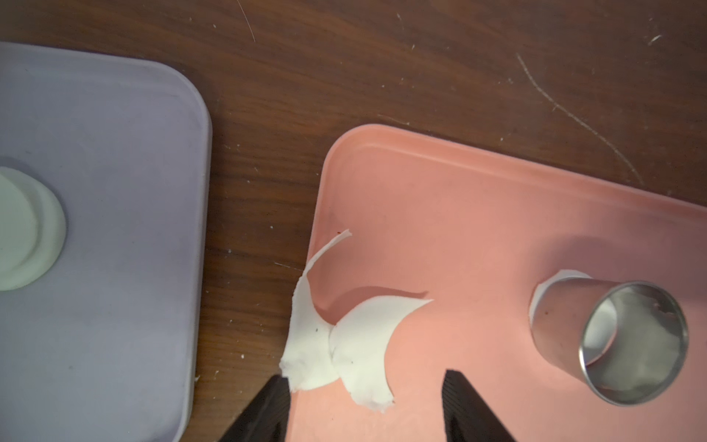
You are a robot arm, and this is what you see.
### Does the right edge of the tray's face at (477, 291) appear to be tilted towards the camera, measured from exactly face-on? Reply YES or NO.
NO

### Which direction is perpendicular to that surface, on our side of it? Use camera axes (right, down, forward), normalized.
[0.11, -0.10, -0.99]

